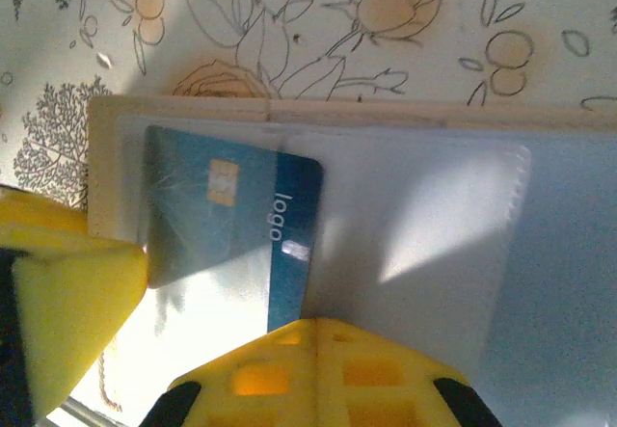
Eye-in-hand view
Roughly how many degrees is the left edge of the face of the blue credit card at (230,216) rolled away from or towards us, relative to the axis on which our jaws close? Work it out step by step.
Normal (right, down, forward): [-0.36, 0.19, -0.91]
Line between the fingertips: [1.00, -0.02, -0.01]
Result: 21 degrees away
